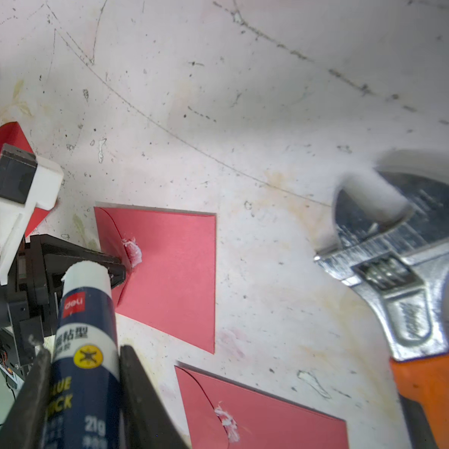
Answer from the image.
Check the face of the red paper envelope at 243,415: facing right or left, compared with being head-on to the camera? left
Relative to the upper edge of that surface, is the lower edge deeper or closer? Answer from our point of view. deeper
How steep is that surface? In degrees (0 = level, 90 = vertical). 1°
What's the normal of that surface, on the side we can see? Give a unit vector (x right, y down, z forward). (-0.25, 0.29, -0.92)
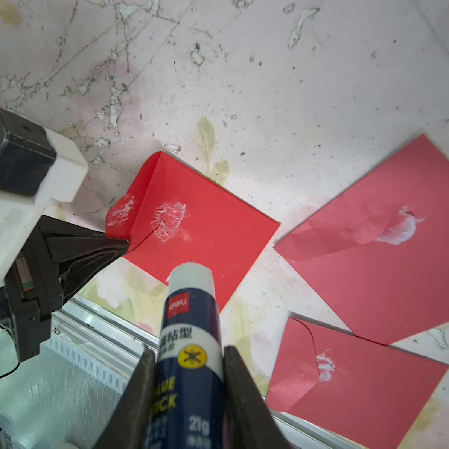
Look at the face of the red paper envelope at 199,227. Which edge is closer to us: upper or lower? upper
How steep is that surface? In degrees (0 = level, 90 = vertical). 3°
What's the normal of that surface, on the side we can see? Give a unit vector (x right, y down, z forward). (-0.20, 0.37, -0.91)
